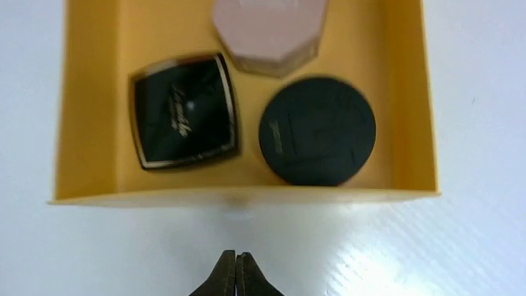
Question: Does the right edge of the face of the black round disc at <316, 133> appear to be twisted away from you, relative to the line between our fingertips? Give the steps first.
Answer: Normal (right, down, forward): (-0.11, -0.24, -0.96)
Line between the fingertips: (1.00, 0.00, 0.06)
Result: No

